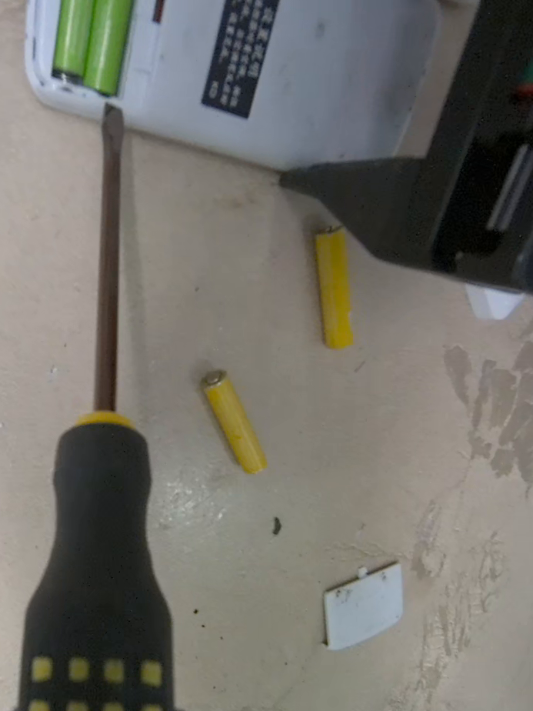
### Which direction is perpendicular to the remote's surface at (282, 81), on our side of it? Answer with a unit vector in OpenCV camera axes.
x=0.60, y=0.22, z=-0.77

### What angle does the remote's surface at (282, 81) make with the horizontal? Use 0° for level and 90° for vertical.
4 deg

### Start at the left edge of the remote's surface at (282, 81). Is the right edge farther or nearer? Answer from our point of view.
farther

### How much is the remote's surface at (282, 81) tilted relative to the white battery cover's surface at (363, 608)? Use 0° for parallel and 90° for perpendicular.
8 deg

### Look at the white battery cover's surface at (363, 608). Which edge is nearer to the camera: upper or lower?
upper

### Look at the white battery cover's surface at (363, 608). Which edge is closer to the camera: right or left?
left

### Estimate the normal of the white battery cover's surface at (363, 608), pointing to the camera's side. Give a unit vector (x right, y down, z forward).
x=0.61, y=0.09, z=-0.79

